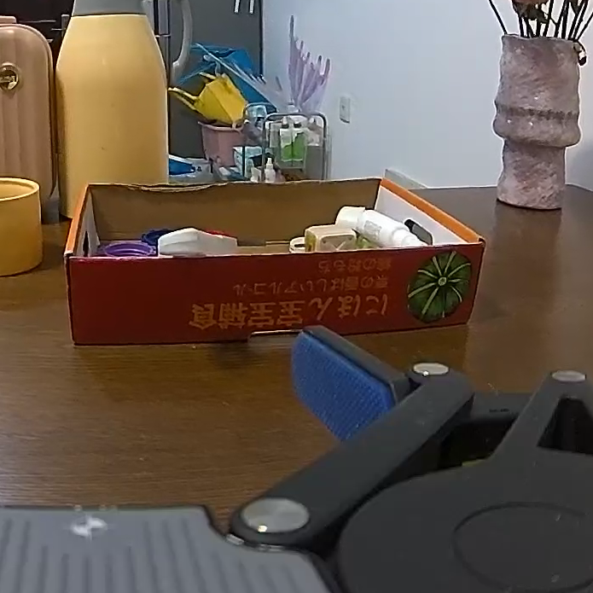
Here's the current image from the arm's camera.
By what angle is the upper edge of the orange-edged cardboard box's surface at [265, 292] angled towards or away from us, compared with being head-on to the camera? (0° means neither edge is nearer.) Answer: towards by 27°
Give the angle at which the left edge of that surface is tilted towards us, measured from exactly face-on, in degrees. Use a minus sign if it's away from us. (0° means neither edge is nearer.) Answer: 13
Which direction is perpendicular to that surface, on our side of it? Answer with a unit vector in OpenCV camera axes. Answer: [0.25, 0.45, -0.86]
